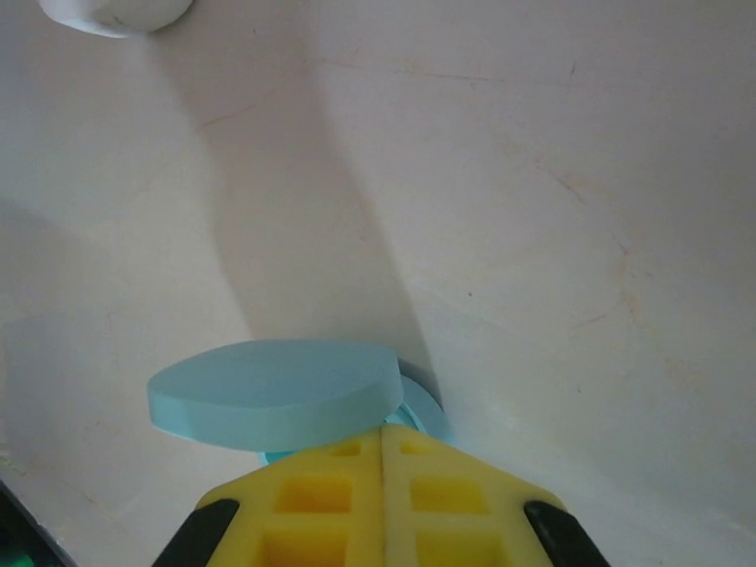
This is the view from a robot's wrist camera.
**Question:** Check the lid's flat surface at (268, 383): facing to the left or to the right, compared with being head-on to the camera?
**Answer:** To the left

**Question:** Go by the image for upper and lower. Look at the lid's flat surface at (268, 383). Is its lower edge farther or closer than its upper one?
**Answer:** Closer

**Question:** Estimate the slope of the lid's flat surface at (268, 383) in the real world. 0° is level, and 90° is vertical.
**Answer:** 87°

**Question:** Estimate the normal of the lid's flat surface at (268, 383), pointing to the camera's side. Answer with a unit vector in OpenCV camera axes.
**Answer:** [-0.09, -0.98, -0.17]

